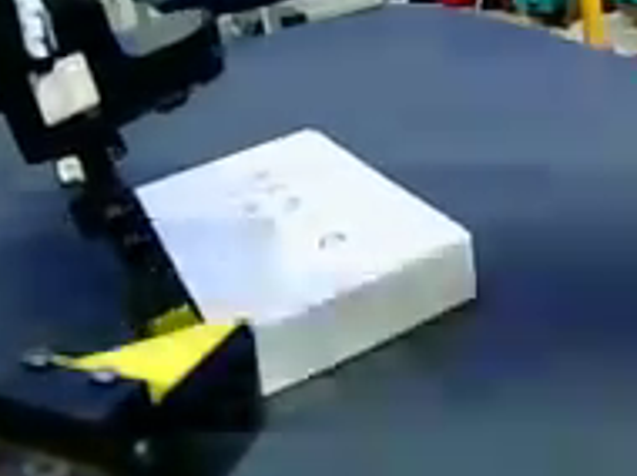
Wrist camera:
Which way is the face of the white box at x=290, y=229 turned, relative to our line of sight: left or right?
left

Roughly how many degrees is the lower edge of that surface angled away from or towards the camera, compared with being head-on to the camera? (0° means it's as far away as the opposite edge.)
59° towards

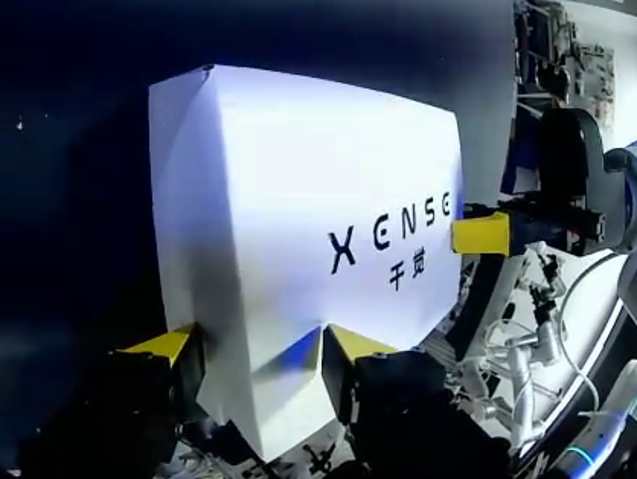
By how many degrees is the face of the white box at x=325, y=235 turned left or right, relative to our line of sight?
48° right

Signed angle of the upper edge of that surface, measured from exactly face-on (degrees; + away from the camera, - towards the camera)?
-8

